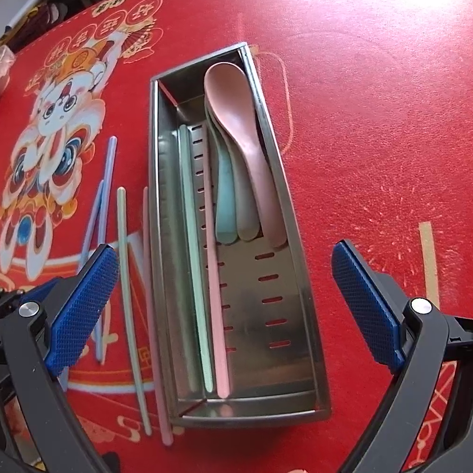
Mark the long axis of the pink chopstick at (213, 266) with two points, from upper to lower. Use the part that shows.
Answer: (204, 131) and (224, 398)
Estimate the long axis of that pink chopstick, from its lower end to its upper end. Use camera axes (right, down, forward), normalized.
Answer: [-0.10, -0.96, 0.27]
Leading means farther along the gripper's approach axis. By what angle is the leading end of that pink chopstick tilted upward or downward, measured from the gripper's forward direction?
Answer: 47° up.
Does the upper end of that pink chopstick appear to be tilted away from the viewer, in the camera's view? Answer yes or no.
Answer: Yes.
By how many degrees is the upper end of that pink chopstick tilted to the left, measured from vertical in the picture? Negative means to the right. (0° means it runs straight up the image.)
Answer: 4
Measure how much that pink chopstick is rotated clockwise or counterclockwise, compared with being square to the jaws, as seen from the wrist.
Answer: 6° CCW.
